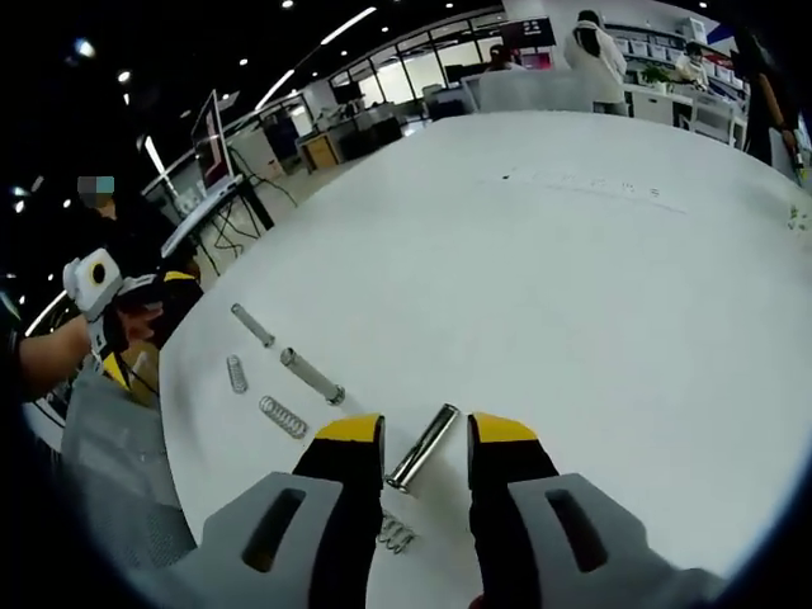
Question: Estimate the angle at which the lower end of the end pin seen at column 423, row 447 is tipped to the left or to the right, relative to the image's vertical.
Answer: 37° to the left

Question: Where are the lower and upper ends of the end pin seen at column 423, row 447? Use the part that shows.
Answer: column 392, row 487 and column 454, row 406

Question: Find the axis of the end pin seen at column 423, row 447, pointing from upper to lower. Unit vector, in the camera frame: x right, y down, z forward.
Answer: (-0.60, 0.69, -0.40)

